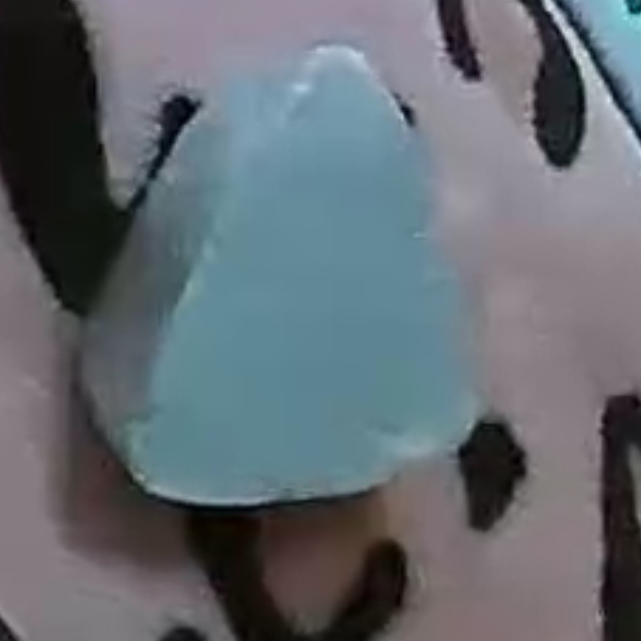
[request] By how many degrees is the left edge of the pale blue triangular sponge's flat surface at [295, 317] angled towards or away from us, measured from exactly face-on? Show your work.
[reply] Normal (right, down, forward): [0.61, 0.15, -0.78]
Result: 37° towards
